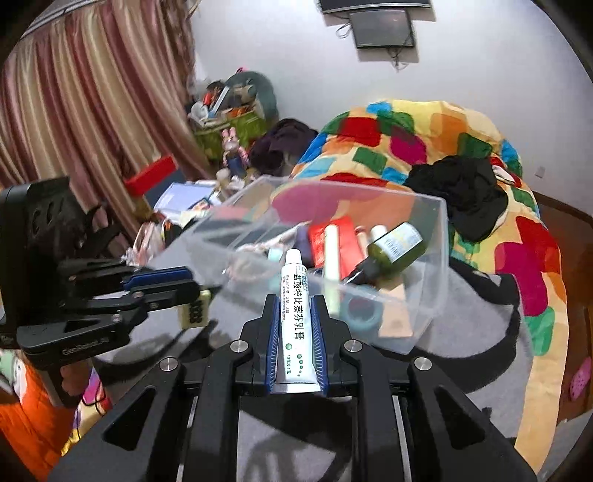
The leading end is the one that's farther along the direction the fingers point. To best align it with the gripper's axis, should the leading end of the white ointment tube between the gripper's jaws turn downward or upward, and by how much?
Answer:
Turn it 23 degrees down.
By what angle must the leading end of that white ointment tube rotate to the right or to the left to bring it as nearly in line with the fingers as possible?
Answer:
Turn it 1 degree right.
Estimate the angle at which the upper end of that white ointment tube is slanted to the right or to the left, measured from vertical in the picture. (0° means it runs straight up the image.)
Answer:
2 degrees left.
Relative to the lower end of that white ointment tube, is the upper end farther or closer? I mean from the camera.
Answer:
Farther.
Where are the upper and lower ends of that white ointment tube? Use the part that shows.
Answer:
(293, 248) and (298, 384)
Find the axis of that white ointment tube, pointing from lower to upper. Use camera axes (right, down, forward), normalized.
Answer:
[-0.03, -0.60, 0.80]
